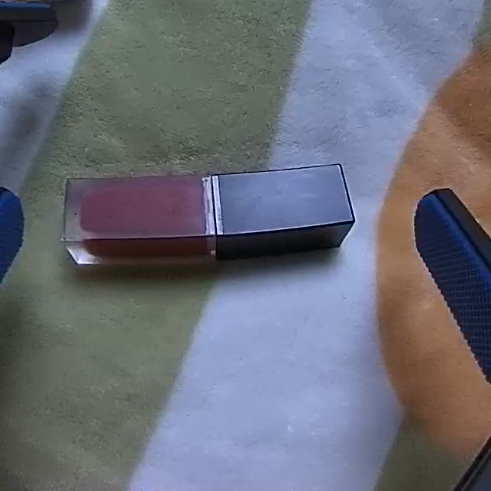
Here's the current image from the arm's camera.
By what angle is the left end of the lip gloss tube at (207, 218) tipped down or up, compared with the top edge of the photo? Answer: down by 4 deg
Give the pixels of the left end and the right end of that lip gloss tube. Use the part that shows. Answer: (62, 223) and (352, 203)
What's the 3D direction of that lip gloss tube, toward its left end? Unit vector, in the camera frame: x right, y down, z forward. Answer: x=-0.99, y=0.09, z=-0.11
